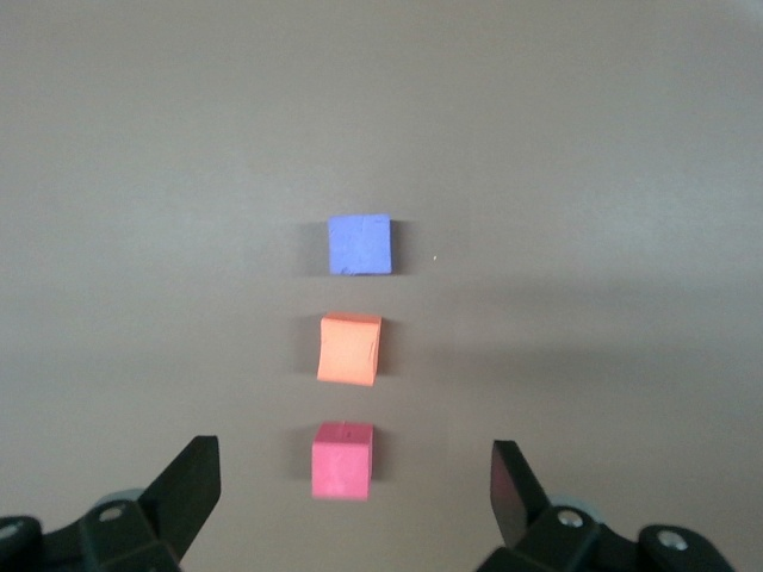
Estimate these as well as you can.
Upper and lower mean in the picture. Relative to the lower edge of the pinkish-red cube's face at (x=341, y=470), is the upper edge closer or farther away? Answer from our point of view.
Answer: Closer.
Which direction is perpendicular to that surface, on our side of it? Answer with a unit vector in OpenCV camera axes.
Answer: (-0.05, 0.08, -1.00)
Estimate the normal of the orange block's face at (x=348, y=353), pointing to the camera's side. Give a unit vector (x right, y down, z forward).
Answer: (-0.10, 0.09, -0.99)
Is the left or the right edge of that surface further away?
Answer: Left.
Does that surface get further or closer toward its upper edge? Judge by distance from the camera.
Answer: Closer.
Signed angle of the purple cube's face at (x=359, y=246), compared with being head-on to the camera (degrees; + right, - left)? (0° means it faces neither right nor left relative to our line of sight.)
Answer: -4
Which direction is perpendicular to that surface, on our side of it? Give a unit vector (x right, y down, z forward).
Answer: (-0.01, 0.11, -0.99)
